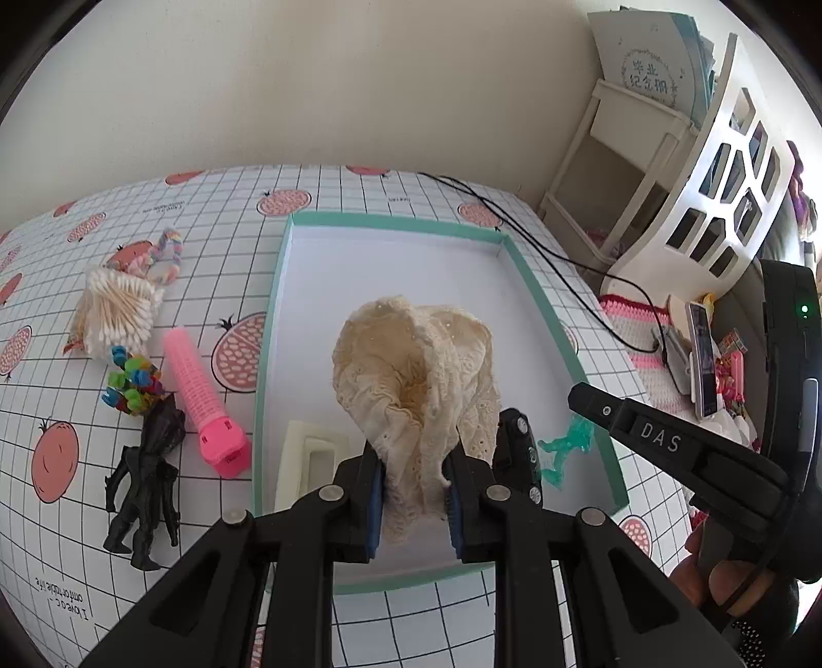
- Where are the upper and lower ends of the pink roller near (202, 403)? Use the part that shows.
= (172, 329) and (240, 473)
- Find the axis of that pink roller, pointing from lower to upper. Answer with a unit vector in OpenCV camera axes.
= (-0.68, -0.63, 0.38)
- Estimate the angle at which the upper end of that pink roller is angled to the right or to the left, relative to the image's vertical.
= 25° left
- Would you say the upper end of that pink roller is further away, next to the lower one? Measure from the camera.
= yes
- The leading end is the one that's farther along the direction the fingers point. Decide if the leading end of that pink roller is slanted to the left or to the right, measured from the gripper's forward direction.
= left
